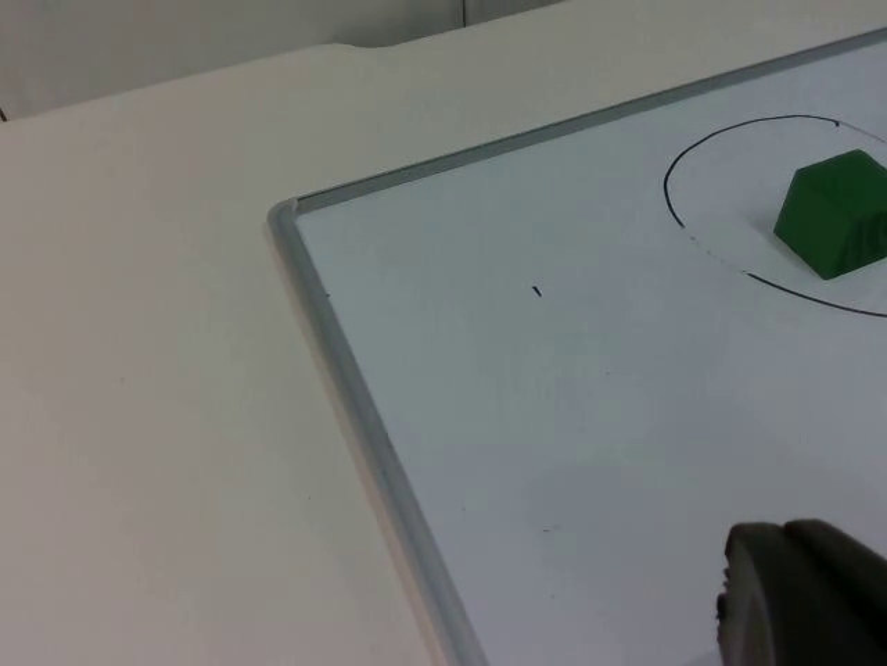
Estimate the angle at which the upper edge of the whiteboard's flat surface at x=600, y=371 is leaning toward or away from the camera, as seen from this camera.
40° away

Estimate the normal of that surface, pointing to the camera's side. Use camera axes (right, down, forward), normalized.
[-0.05, -0.67, -0.74]

